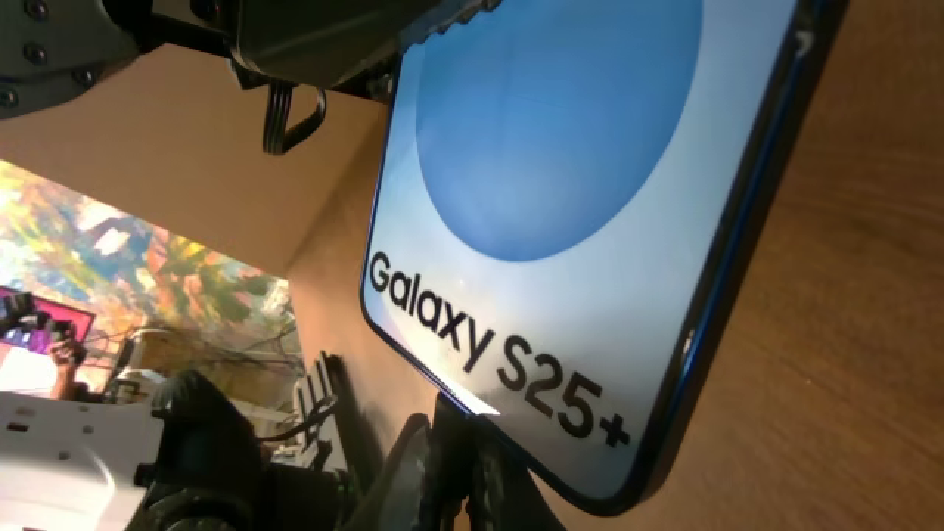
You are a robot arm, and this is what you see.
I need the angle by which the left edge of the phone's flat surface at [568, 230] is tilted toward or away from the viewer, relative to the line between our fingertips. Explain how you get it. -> Normal (right, down, forward): x=-0.73, y=-0.04, z=-0.68
Line between the fingertips: x=1.00, y=0.01, z=0.00
Result: 47 deg away
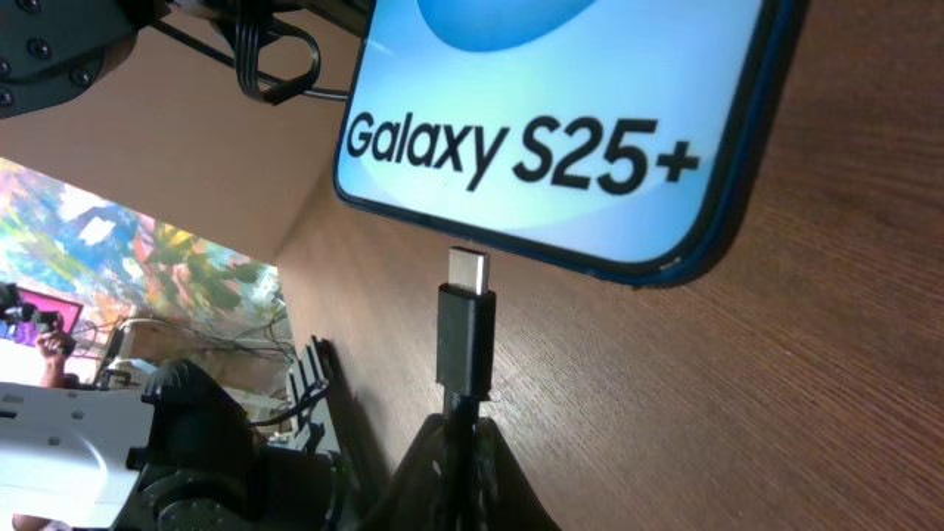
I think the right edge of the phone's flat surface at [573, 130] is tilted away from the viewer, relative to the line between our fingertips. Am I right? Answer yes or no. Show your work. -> Normal (right, down, forward): x=-0.65, y=-0.14, z=-0.75
Line between the fingertips: x=1.00, y=0.01, z=0.00
Result: no
